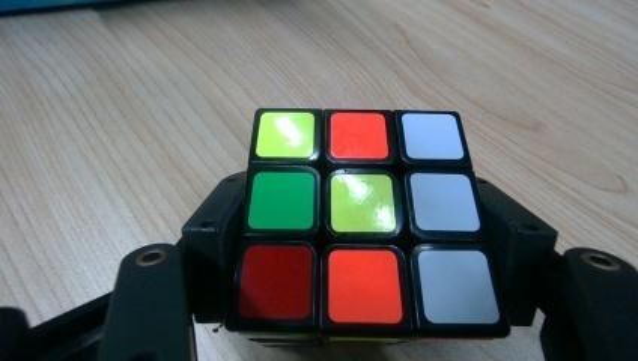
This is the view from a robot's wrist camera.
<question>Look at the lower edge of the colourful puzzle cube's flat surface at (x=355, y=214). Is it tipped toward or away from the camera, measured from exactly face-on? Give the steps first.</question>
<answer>Normal (right, down, forward): [-0.01, -0.47, -0.88]
Result: Toward the camera</answer>
